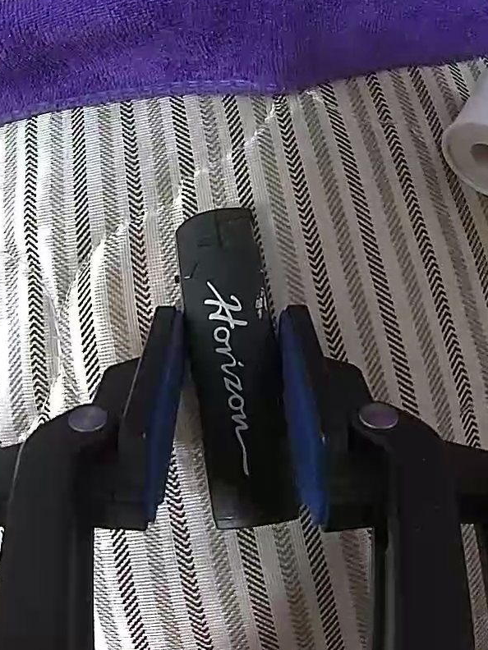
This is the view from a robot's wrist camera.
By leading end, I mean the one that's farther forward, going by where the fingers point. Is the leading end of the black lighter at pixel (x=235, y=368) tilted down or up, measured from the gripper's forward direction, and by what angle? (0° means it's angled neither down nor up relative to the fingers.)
Up by 49 degrees.

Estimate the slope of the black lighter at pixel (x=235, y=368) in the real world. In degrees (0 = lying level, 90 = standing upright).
3 degrees.

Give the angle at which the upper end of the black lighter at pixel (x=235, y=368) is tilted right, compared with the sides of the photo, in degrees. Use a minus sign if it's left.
-7

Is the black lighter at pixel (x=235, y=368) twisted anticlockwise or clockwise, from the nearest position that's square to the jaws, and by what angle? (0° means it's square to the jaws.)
Anticlockwise by 9 degrees.

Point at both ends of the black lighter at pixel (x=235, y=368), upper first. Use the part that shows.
(x=214, y=210) and (x=256, y=525)

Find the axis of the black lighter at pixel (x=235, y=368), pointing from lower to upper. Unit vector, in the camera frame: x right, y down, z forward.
x=-0.13, y=-0.97, z=0.18

